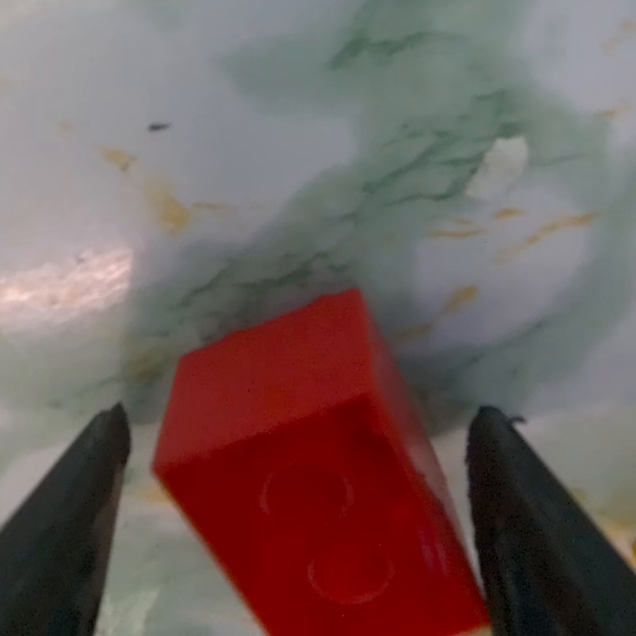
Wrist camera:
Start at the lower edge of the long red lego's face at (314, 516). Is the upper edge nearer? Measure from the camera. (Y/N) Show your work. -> Normal (right, down, forward): [0.02, 0.53, -0.85]
Result: Y
